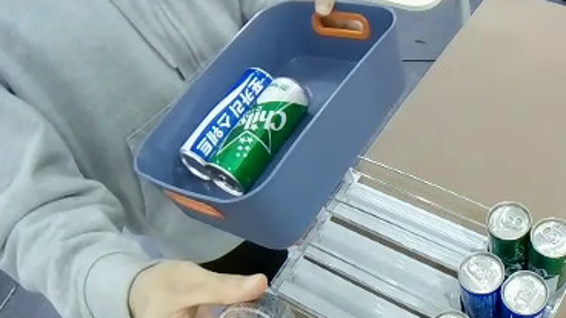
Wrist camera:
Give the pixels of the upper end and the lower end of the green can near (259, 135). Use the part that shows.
(300, 85) and (219, 187)
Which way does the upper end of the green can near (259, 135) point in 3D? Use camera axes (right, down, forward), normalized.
[0.57, -0.75, 0.34]
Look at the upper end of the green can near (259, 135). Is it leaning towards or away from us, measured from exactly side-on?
away from us
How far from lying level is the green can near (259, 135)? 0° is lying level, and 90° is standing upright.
1 degree
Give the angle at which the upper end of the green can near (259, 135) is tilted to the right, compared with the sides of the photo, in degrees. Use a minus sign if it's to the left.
38
